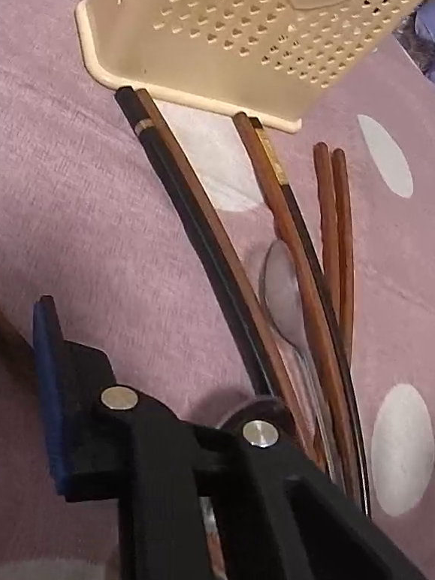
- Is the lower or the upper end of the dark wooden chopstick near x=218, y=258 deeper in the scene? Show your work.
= Ends: upper x=126, y=84; lower x=290, y=438
Axis, lower to upper (right, down, forward): (-0.43, -0.90, 0.08)
Result: the upper end
